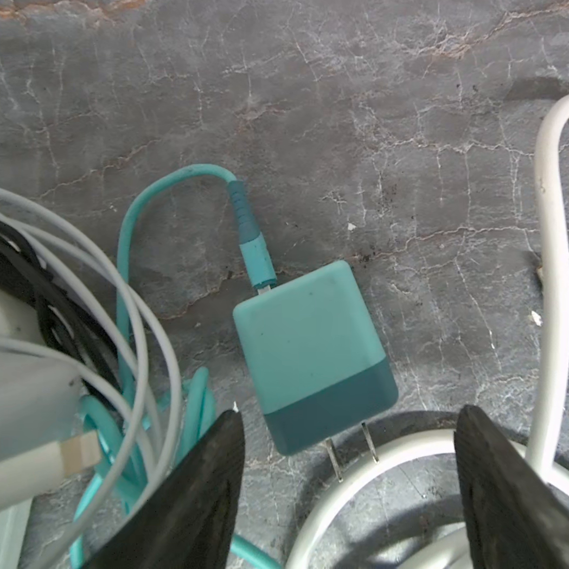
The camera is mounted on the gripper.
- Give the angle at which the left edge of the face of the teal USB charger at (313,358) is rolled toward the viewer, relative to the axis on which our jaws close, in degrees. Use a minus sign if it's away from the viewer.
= 3
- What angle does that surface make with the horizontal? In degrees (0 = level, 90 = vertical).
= 2 deg.
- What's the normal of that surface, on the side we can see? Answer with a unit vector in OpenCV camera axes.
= (-0.11, 0.00, -0.99)
